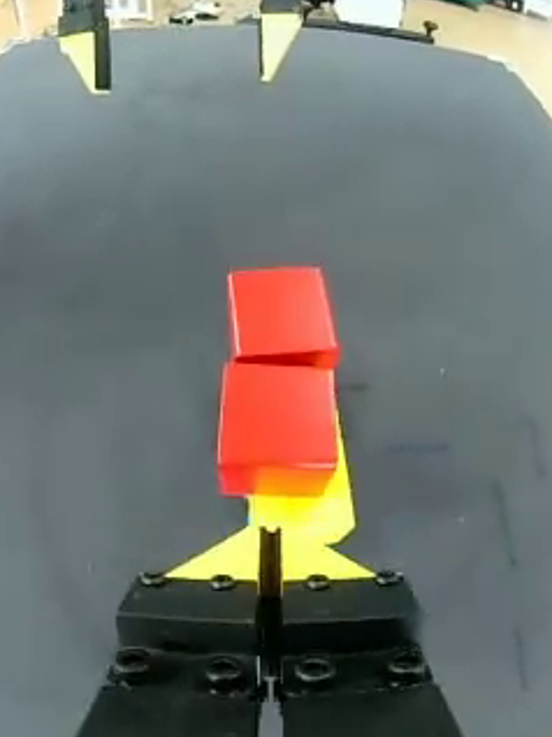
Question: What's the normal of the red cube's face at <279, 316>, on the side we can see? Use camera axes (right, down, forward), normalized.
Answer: x=0.05, y=-0.48, z=-0.88

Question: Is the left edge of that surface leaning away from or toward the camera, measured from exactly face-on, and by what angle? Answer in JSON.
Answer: {"direction": "toward", "degrees": 4}

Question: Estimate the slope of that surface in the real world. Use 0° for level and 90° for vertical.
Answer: 1 degree

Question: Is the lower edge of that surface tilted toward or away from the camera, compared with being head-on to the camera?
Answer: toward

